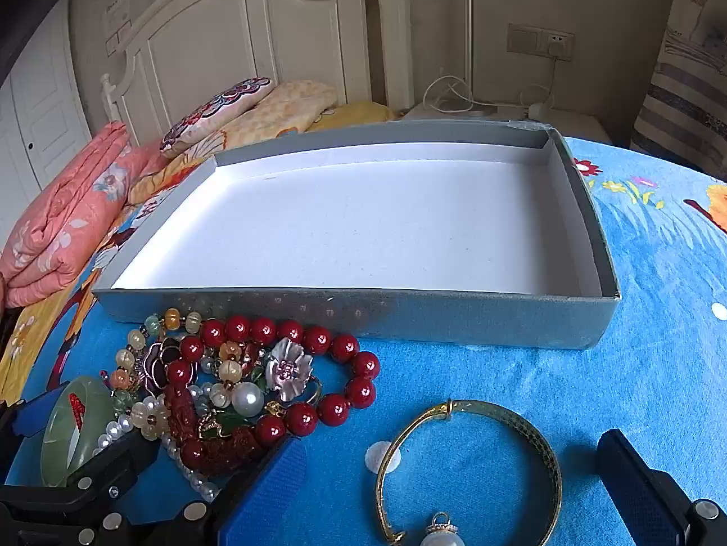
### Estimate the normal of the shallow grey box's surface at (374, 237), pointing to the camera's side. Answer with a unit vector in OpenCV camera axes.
x=-0.20, y=-0.72, z=-0.66

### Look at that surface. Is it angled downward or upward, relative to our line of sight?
upward

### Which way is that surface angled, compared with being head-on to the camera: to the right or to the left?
to the left

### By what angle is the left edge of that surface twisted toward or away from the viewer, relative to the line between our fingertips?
away from the viewer by 1 degree

